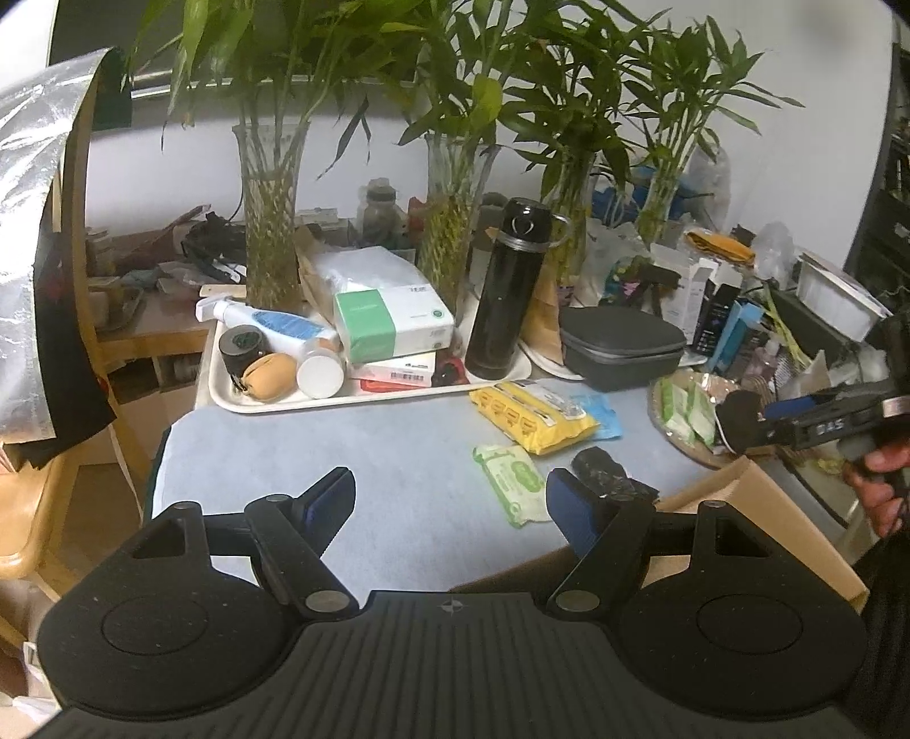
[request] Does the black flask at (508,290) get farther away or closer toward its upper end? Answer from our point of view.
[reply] Closer.
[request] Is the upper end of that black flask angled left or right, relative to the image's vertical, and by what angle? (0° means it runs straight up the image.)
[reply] 15 degrees right.
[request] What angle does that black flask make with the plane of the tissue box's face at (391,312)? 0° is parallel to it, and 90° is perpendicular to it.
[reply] 80 degrees.
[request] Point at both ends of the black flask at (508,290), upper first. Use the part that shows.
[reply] (532,199) and (483,380)
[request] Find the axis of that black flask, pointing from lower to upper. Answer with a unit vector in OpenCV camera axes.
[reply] (0.18, -0.80, -0.57)
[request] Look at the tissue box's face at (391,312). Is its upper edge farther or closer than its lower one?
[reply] Farther.
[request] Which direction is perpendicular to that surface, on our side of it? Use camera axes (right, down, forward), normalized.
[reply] (0.17, -0.69, -0.71)
